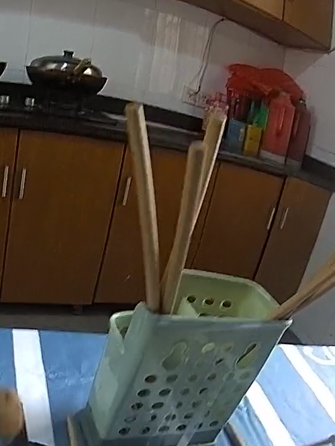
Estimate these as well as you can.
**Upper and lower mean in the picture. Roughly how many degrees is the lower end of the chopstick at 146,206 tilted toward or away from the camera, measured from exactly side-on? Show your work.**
Ends: lower 154,312; upper 132,102
Axis, upper to lower (right, down, forward): [0.04, 0.83, 0.55]
Result: Away from the camera by 33°

